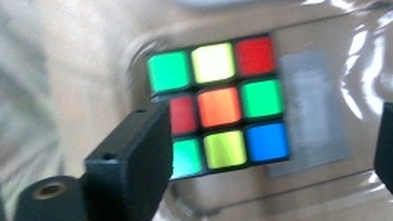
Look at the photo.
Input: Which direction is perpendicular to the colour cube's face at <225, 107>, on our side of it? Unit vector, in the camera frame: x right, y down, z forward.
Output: [-0.10, 0.02, -1.00]
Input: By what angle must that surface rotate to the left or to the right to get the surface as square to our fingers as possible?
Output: turn it to the left by 3°
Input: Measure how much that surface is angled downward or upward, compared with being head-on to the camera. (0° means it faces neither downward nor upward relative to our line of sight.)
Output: downward by 1°
